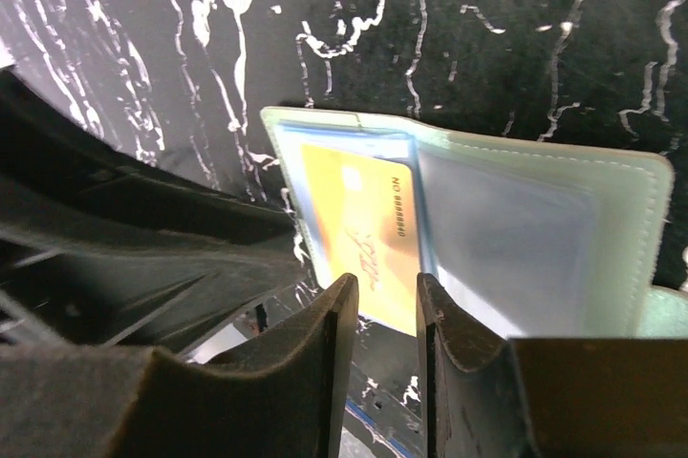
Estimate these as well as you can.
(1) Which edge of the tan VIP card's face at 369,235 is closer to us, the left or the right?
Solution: Right.
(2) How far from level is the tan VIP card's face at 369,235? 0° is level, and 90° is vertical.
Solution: 3°.
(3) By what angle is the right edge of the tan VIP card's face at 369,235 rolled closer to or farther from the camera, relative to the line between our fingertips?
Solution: 35° closer.
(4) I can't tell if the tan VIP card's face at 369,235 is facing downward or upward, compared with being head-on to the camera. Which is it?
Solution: Down.
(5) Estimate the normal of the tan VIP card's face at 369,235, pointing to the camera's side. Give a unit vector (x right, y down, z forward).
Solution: x=-0.66, y=0.49, z=-0.57
